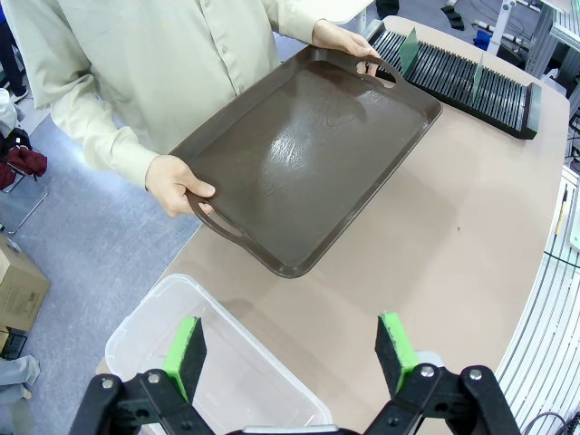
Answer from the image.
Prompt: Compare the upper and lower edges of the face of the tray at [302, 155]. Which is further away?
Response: upper

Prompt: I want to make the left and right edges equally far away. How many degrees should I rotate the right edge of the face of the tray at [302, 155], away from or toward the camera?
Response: turn it away from the camera by 8°

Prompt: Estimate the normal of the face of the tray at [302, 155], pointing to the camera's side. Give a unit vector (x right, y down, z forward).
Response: (-0.14, -0.42, -0.89)

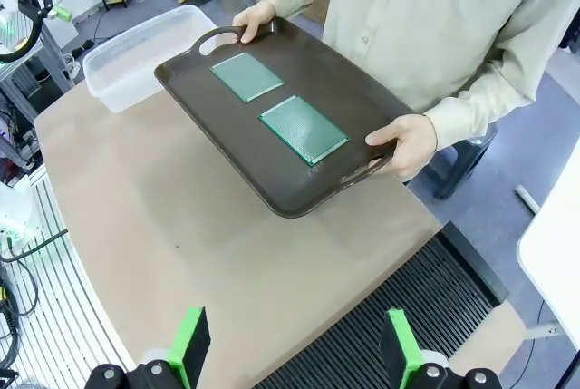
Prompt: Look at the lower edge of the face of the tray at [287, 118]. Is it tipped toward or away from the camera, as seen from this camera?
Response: toward

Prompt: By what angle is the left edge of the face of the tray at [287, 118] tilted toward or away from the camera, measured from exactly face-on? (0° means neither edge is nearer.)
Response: toward by 2°

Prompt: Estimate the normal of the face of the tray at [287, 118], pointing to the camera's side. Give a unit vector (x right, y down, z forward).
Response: (0.03, -0.47, -0.88)

